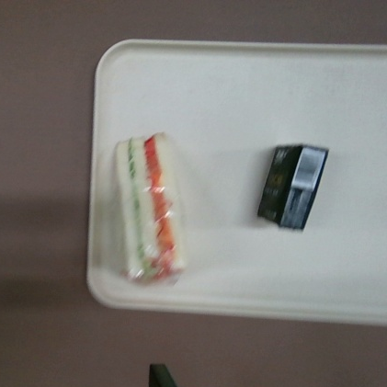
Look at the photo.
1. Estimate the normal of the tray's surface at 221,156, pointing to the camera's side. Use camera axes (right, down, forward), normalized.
x=0.19, y=0.09, z=-0.98
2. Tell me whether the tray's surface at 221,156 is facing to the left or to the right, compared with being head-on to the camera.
to the right
